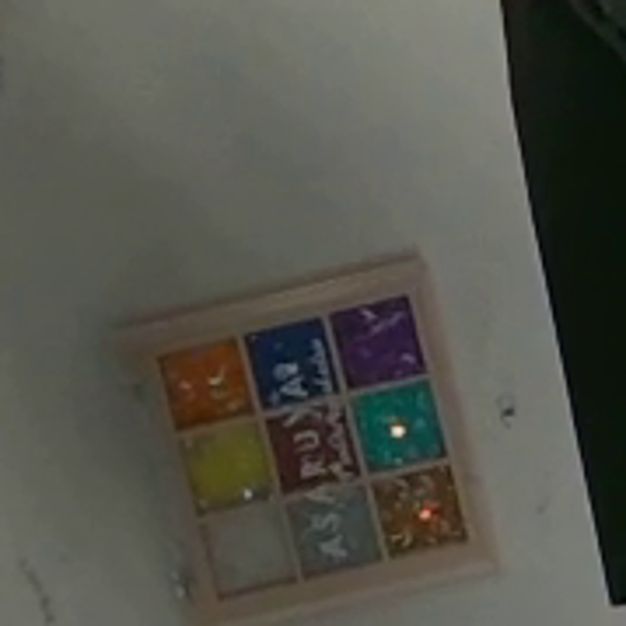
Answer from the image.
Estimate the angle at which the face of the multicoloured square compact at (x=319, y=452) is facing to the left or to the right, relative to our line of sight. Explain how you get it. Normal (right, down, forward): (0.02, 0.38, -0.93)
Result: 1 deg right
